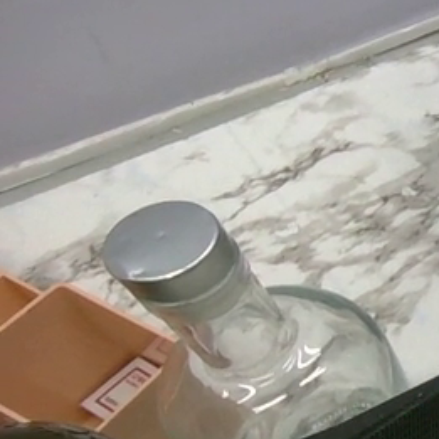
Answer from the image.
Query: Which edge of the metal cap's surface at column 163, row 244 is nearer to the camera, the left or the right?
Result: the right edge
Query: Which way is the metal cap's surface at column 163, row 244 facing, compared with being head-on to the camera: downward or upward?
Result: upward
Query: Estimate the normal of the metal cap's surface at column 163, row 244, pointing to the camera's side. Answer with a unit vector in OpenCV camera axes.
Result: [-0.34, -0.59, -0.73]
